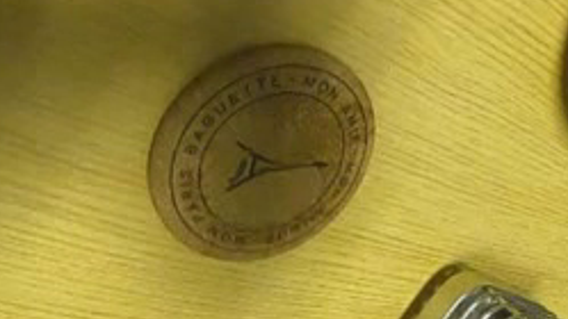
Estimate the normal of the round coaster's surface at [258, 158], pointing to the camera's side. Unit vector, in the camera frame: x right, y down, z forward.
[0.47, 0.45, -0.76]
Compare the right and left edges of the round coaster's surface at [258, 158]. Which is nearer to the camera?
left
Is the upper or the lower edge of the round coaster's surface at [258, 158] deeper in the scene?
lower
